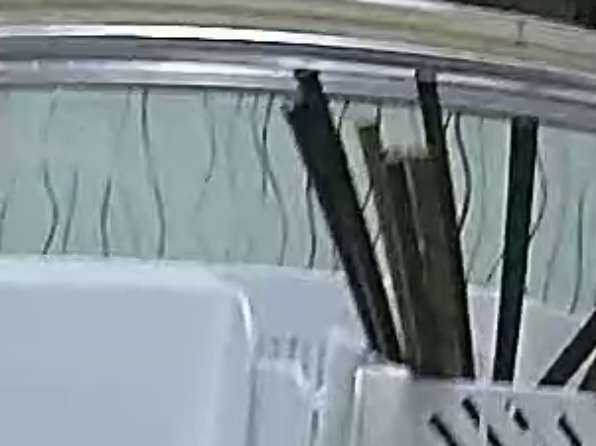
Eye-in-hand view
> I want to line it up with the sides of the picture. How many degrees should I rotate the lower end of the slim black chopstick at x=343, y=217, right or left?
Turn it left by 18 degrees
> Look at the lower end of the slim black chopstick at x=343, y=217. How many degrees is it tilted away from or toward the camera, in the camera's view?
Away from the camera by 15 degrees
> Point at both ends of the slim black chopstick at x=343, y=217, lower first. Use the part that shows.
x=389, y=364 and x=293, y=73
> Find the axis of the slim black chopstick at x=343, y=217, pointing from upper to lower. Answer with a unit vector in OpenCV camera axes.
x=0.29, y=0.92, z=0.25
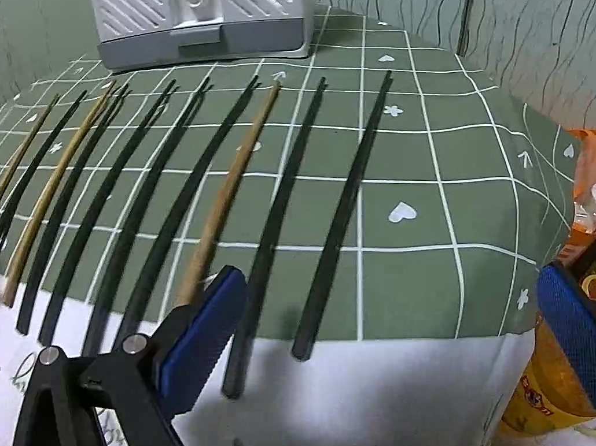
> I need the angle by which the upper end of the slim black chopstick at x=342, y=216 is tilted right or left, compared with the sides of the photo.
Right by 18 degrees
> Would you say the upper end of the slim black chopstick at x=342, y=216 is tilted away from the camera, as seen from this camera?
Yes
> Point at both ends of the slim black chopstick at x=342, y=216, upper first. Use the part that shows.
x=390, y=71 and x=299, y=360
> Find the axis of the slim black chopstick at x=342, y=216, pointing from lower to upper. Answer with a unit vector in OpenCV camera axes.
x=0.32, y=-0.76, z=0.57
